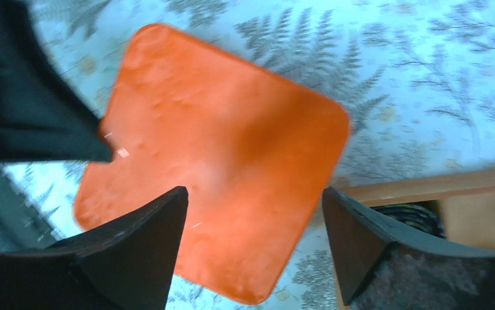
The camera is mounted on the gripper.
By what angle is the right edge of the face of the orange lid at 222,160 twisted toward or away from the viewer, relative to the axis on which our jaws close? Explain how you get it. Normal (right, down, forward): x=-0.09, y=0.11, z=-0.99
Line between the fingertips: x=1.00, y=-0.01, z=-0.04
Result: toward by 3 degrees
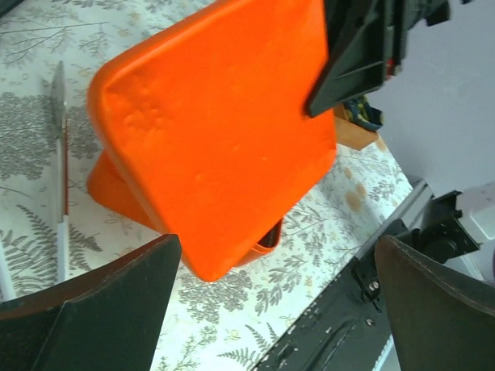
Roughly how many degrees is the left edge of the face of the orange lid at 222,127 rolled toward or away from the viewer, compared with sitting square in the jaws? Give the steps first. Normal (right, down, forward): x=0.68, y=0.34, z=-0.64
Line between the fingertips: x=0.99, y=0.00, z=-0.10
Result: toward by 48 degrees
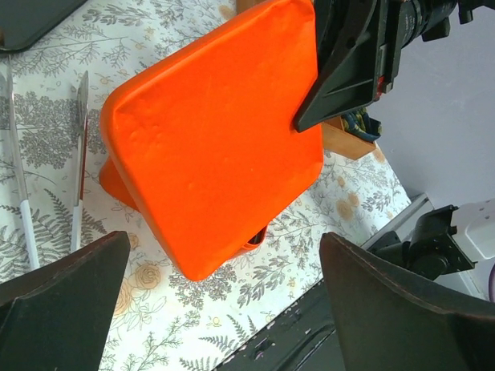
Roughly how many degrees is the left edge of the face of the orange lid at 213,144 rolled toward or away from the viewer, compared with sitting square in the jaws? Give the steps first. Normal (right, down, forward): x=0.68, y=0.39, z=-0.62
Line between the fingertips: x=1.00, y=0.00, z=0.05
Result: toward by 40 degrees
